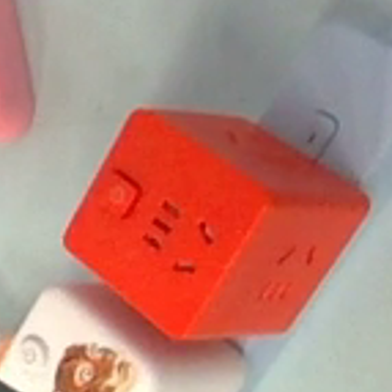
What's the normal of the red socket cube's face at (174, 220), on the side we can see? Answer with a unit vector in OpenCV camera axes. [-0.53, -0.06, -0.84]
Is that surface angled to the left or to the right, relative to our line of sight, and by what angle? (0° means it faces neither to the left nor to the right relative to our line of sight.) 33° left
